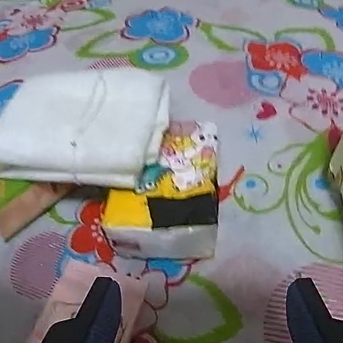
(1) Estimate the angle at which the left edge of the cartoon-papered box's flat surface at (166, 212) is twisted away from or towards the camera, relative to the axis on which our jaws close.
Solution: 1 deg towards the camera
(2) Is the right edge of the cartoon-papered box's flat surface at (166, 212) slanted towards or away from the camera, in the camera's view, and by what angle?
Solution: 3 deg towards the camera
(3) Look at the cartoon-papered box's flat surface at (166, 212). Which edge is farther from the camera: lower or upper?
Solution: the upper edge
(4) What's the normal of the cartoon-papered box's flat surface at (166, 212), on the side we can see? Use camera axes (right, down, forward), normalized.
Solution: (-0.03, -0.71, -0.70)
